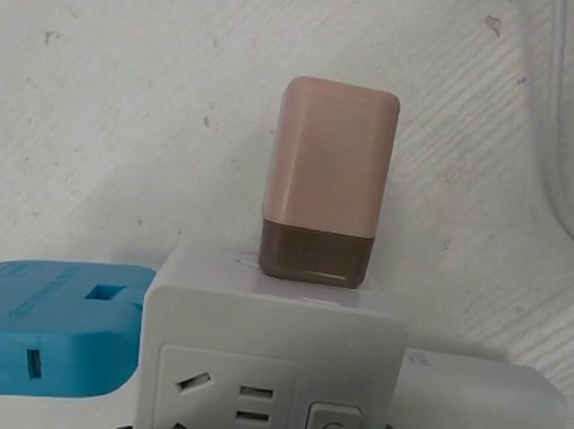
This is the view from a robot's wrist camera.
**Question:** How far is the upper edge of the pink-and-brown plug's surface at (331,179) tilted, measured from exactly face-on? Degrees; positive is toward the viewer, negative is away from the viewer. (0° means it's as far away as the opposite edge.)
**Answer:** 5

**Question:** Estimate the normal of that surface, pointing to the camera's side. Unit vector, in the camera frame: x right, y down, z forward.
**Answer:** (0.05, 0.14, -0.99)

